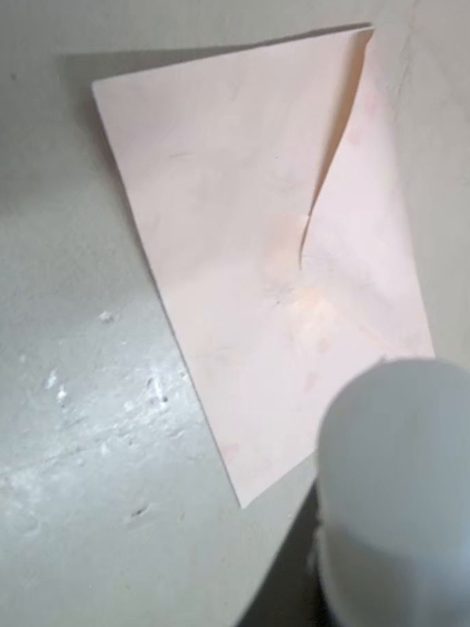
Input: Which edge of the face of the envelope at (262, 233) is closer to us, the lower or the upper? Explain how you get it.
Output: Normal (right, down, forward): x=0.39, y=0.30, z=-0.87
Result: upper
